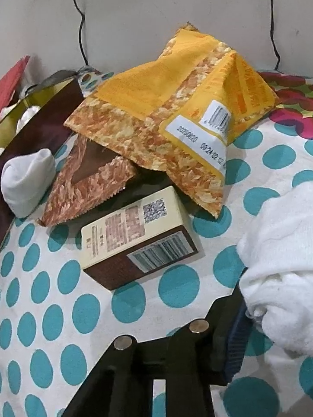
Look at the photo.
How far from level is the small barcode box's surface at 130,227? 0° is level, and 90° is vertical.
2°.
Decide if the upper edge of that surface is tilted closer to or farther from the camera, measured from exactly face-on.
Farther.
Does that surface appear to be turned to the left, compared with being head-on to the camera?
Yes.
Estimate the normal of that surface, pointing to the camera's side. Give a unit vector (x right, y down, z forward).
x=-0.38, y=-0.60, z=-0.71
